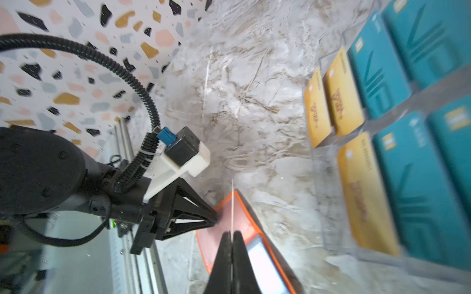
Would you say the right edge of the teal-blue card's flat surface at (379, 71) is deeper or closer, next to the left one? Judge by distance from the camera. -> closer
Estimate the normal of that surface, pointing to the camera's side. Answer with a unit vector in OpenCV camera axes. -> (-1.00, -0.04, 0.02)
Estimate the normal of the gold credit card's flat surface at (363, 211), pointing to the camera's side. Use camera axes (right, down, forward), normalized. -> (-0.97, 0.20, -0.15)
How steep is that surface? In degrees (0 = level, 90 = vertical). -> 56 degrees
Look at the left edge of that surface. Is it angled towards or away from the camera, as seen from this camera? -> away from the camera
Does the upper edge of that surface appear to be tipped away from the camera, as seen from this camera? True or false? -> false
